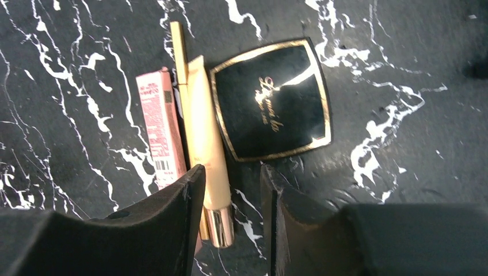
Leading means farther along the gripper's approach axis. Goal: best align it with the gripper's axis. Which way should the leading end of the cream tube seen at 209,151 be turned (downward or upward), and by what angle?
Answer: Turn it down by 48°.
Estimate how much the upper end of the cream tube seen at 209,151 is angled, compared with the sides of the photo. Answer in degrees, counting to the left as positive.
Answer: 10
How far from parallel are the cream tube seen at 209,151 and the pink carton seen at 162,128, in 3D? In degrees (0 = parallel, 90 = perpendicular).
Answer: 1°.
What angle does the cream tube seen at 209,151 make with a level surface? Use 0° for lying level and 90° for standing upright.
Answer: 1°.
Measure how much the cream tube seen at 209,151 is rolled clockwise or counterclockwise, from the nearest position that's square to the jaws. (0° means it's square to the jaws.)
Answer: CCW by 12°.
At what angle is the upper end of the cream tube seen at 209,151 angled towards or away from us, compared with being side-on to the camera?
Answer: Towards by 10°.
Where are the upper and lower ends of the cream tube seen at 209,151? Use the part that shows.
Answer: 192,56 and 227,247
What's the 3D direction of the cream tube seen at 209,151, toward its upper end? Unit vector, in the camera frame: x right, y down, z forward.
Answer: x=-0.16, y=-0.98, z=-0.13
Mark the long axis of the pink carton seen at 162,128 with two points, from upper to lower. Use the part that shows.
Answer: 150,68 and 174,186
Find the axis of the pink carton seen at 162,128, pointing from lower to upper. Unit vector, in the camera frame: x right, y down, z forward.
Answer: x=-0.16, y=-0.98, z=-0.11
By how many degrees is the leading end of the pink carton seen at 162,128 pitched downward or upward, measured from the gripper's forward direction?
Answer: Up by 47°.
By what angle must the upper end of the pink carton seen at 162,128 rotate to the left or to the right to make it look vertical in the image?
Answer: Turn it right by 12°.
